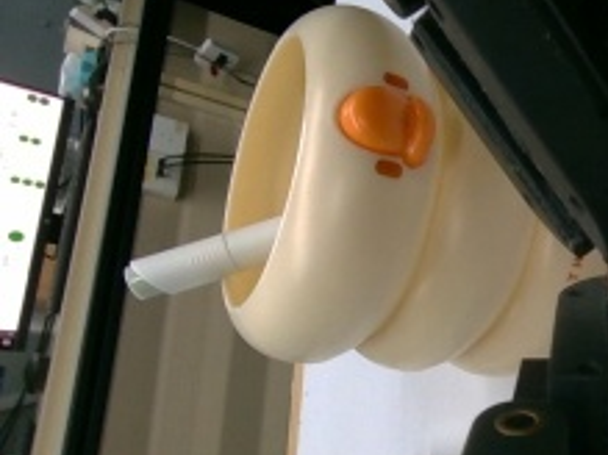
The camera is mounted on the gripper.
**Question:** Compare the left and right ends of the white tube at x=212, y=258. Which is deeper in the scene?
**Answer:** left

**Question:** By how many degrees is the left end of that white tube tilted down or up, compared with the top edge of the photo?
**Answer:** 18 degrees down

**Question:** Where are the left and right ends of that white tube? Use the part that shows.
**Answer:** x=128, y=286 and x=286, y=234

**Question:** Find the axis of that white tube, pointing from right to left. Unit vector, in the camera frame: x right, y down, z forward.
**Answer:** [-0.92, 0.35, 0.15]

